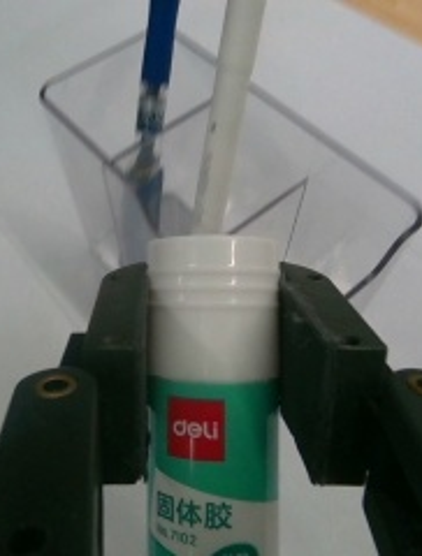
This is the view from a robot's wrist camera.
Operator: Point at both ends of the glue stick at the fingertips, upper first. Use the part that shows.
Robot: column 206, row 236 and column 222, row 555
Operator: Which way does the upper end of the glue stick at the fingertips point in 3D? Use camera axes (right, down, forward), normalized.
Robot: (-0.05, -0.99, 0.16)
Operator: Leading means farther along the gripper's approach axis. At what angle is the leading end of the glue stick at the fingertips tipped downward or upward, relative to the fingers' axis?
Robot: up by 63 degrees
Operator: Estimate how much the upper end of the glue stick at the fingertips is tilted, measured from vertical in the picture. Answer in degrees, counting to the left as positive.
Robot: 3
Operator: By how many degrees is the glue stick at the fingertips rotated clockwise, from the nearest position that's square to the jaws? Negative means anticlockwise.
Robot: -3
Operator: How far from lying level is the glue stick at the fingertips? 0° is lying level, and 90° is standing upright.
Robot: 21 degrees
